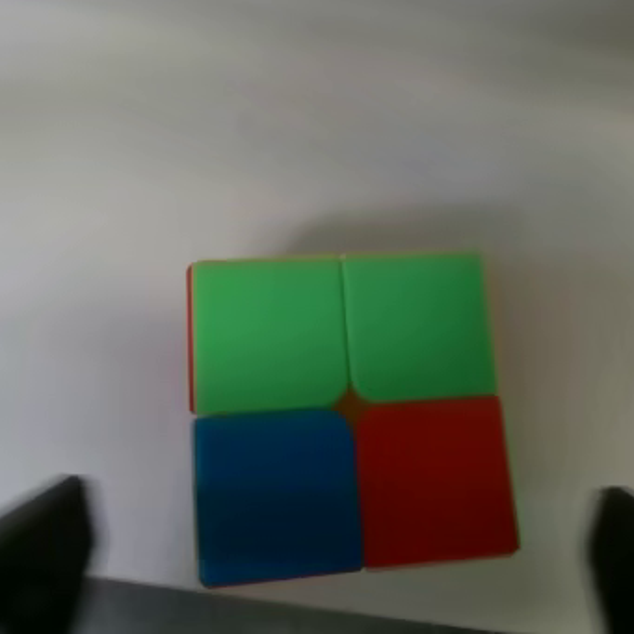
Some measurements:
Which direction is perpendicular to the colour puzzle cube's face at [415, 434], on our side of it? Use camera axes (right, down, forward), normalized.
x=0.10, y=-0.24, z=-0.97

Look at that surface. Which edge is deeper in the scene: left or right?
The right edge.

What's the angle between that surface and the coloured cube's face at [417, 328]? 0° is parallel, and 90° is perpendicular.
1 degree.

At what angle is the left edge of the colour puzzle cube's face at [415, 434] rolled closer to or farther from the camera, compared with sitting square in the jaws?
8 degrees closer to the camera.

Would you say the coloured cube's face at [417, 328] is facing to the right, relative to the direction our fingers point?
Yes.

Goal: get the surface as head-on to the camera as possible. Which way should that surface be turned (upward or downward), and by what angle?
Turn it 13 degrees downward.

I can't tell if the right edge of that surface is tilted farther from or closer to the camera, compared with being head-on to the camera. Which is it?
Farther from the camera.

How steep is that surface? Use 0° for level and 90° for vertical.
5 degrees.

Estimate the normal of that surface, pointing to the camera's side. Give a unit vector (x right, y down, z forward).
x=0.11, y=-0.23, z=-0.97

